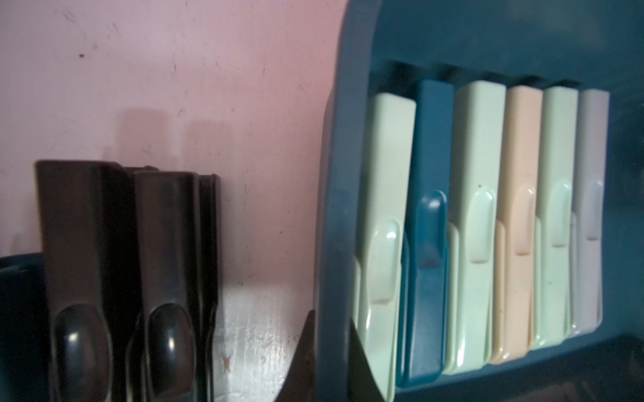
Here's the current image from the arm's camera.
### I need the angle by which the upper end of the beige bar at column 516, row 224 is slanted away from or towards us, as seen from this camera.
6 degrees towards us

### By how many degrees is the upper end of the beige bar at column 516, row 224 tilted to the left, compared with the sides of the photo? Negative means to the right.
-3

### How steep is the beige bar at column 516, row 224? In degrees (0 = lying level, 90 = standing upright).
0 degrees

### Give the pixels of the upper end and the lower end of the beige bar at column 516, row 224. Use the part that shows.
column 524, row 84 and column 508, row 370

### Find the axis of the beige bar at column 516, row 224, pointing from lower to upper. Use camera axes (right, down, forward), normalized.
(0.03, -1.00, -0.05)

